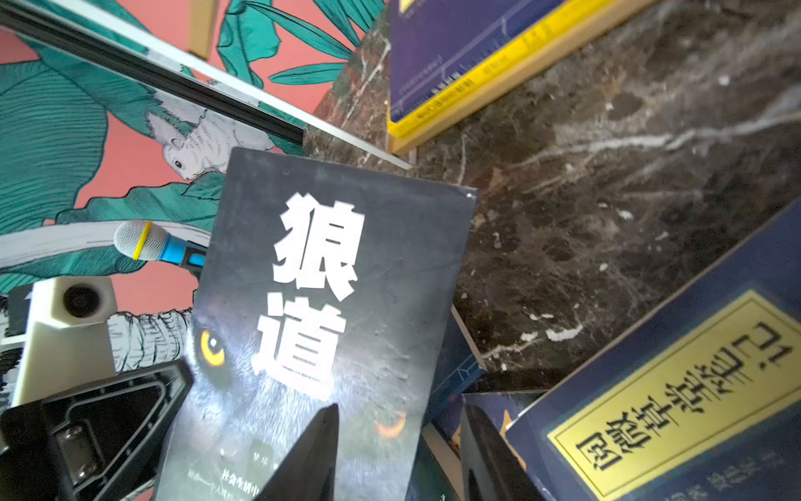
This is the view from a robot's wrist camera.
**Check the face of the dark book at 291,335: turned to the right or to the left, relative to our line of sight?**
To the left

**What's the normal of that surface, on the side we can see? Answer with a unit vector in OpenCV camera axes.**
x=-0.27, y=-0.07, z=-0.96

